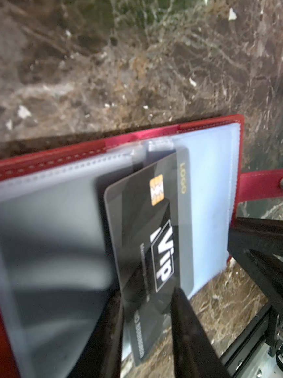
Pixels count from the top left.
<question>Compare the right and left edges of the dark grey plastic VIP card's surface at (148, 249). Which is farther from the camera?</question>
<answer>right</answer>
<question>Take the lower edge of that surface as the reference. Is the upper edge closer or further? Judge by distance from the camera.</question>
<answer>closer</answer>
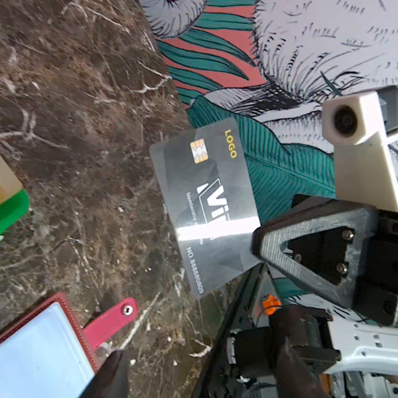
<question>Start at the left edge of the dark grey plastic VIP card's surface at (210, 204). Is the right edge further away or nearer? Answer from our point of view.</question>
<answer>further away</answer>
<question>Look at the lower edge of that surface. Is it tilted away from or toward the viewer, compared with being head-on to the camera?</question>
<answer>away</answer>
